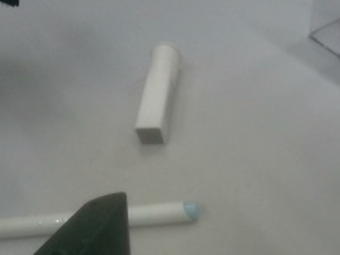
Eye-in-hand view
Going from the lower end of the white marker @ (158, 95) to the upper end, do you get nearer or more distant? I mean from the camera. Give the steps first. Ends: upper (169, 44); lower (147, 144)
Axis, lower to upper (right, down, forward): x=0.15, y=-0.75, z=0.64
Result: More distant
